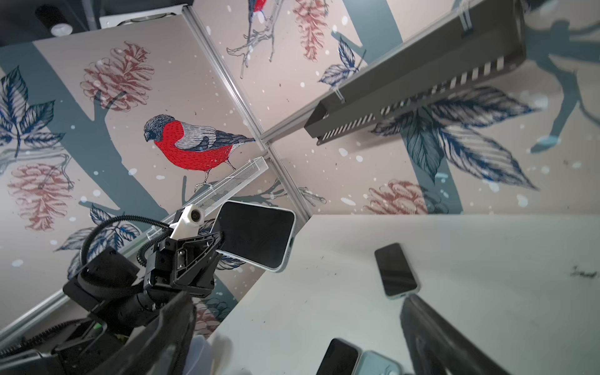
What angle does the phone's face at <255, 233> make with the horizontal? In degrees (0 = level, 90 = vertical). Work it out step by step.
Normal (right, down, forward): (-0.49, -0.43, -0.76)
Up: (-0.50, -0.82, -0.29)
Result: 35 degrees
